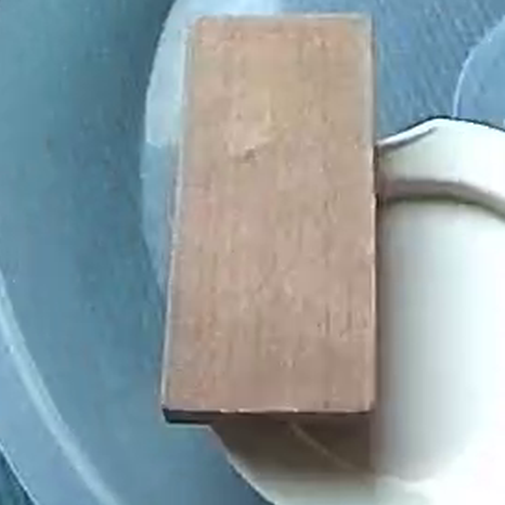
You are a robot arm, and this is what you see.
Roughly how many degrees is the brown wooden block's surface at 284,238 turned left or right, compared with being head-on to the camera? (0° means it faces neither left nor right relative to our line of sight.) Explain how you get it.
Normal (right, down, forward): x=-0.02, y=-0.36, z=-0.93
Result: 0 degrees
